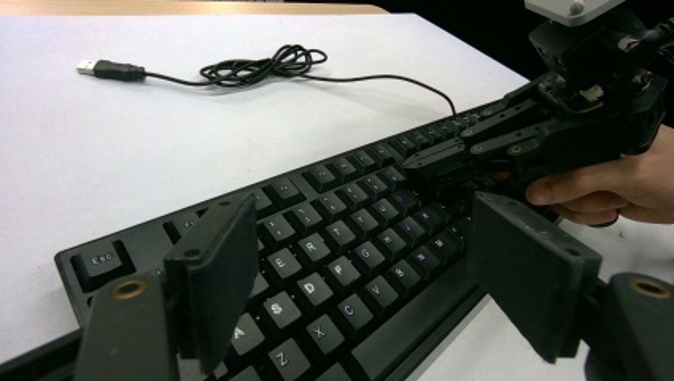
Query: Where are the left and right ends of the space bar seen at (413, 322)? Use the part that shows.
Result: (354, 376) and (471, 270)
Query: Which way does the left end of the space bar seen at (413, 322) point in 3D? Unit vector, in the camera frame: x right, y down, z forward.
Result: x=-0.73, y=0.31, z=-0.60
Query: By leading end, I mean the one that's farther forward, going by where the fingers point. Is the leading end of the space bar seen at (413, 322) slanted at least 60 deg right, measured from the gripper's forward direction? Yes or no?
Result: no
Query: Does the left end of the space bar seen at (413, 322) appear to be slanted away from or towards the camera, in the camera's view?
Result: towards
